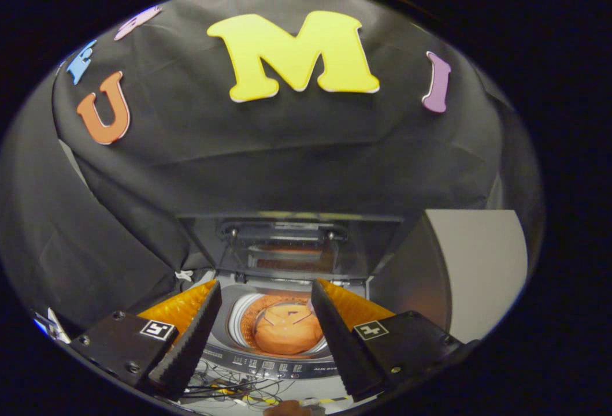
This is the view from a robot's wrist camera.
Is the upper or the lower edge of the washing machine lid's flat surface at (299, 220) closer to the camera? Upper
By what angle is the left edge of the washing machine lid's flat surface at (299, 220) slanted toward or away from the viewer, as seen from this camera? Away by 3°
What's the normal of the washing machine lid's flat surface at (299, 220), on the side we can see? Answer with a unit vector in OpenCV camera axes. [-0.01, 0.63, -0.77]
